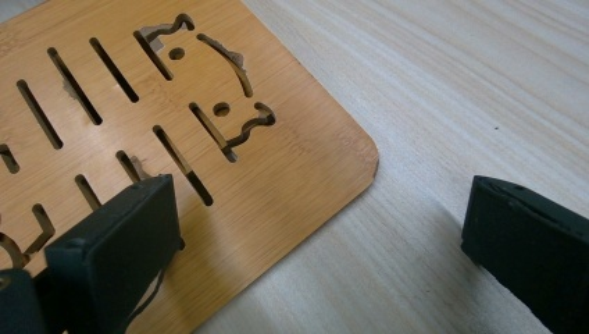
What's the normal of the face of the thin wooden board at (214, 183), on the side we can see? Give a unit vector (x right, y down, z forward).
[0.02, -0.30, -0.95]
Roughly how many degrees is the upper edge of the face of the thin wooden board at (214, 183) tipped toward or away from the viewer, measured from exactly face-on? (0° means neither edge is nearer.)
15° away.
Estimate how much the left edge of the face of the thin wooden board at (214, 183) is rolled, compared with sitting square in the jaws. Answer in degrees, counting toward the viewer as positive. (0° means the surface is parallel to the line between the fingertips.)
1
